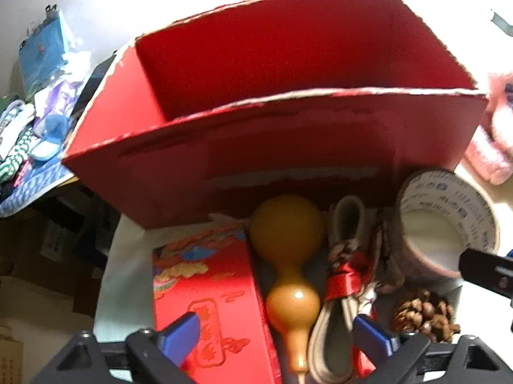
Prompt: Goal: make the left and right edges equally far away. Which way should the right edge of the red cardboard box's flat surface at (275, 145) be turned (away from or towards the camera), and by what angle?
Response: Turn it away from the camera by 3 deg

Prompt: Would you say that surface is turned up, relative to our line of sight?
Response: Nope

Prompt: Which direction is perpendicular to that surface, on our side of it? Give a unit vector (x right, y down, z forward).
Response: [-0.06, 0.85, -0.53]

